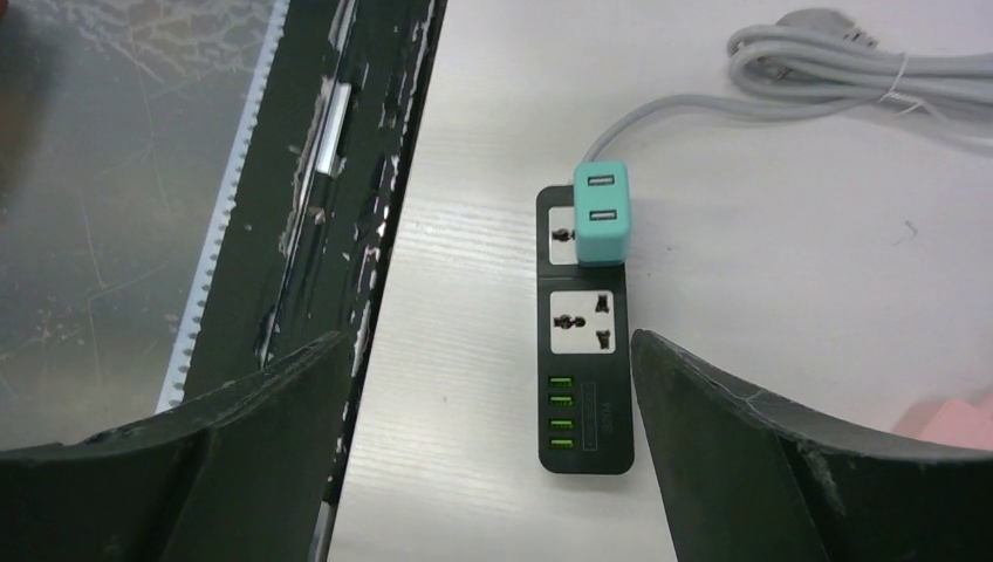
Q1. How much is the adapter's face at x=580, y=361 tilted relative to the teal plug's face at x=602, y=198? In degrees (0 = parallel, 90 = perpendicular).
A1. 3°.

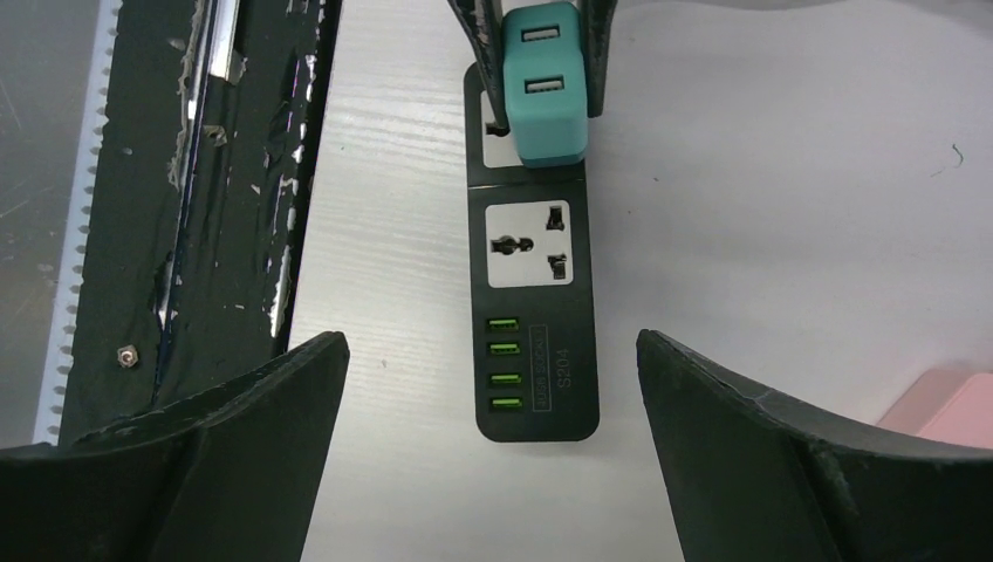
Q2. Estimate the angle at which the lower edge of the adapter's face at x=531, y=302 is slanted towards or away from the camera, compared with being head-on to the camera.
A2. 0°.

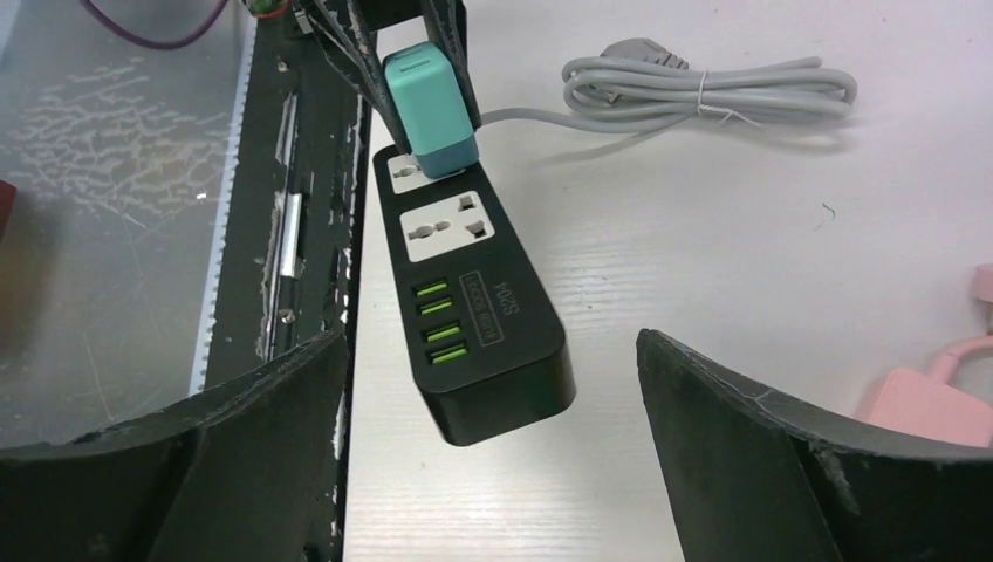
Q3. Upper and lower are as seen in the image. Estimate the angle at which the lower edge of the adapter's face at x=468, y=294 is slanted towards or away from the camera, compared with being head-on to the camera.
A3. Towards by 43°.

